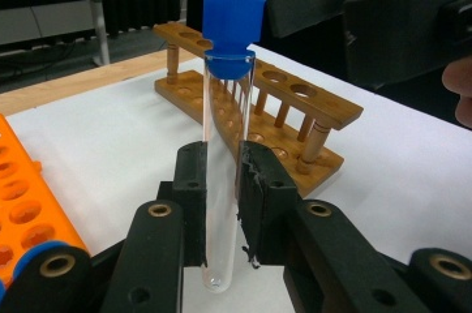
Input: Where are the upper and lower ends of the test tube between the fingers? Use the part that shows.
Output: (228, 51) and (219, 293)
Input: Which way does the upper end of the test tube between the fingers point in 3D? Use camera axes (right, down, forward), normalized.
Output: (0.05, -0.89, -0.46)
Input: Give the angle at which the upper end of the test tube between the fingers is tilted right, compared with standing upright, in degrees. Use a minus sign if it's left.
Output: -8
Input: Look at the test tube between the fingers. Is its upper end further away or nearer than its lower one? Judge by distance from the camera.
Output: nearer
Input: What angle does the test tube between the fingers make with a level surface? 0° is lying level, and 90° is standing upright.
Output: 75°
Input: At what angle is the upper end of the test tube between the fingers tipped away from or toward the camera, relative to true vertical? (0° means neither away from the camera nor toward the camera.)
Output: away by 13°
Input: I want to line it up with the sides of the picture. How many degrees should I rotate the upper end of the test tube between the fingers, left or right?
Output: turn it left by 2°
